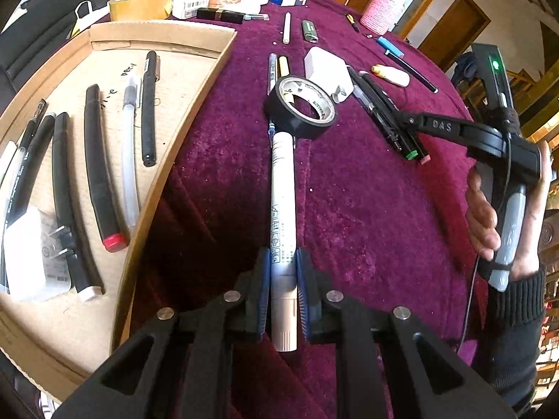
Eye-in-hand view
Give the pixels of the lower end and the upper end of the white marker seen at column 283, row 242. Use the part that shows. column 284, row 352 and column 283, row 131
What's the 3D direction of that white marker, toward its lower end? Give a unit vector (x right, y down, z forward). [0.00, 0.93, -0.36]
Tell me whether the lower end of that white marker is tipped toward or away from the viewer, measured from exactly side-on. Toward the viewer.
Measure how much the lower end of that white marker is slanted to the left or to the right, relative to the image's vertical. 0 deg.
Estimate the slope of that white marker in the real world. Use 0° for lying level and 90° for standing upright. 0 deg.
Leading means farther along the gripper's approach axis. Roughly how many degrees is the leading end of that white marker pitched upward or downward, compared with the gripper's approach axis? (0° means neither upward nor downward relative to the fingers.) 50 deg upward.
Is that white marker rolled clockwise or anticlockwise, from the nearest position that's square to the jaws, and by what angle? 0 deg.
